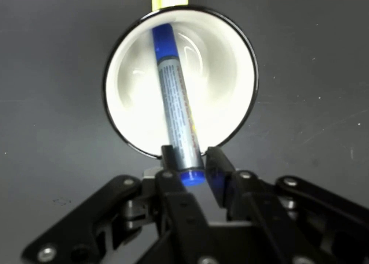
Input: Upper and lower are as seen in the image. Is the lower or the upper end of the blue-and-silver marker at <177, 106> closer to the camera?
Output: the lower end
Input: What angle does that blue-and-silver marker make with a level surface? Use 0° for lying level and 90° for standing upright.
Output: 41°
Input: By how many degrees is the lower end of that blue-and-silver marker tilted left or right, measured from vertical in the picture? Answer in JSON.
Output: {"direction": "right", "degrees": 12}
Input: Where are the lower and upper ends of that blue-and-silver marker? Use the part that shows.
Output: <194, 184> and <159, 25>
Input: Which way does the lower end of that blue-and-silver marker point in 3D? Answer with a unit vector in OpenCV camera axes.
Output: [0.20, 0.93, -0.30]
